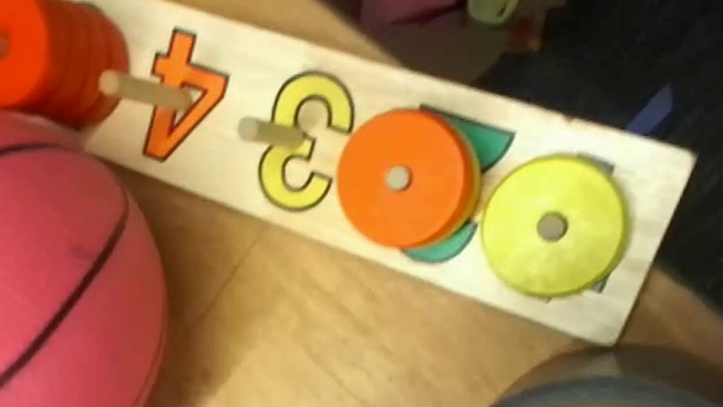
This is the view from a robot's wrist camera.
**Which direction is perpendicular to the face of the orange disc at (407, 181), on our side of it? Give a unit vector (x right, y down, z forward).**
[-0.33, 0.00, -0.95]

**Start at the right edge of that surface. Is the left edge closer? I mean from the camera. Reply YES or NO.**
NO

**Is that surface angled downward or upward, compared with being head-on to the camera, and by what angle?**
upward by 1°

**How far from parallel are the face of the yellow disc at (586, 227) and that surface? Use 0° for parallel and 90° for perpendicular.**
0°

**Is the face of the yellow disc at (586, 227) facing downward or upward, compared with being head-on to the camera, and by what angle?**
downward by 1°

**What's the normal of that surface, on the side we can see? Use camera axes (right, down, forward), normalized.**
[-0.33, 0.00, -0.95]

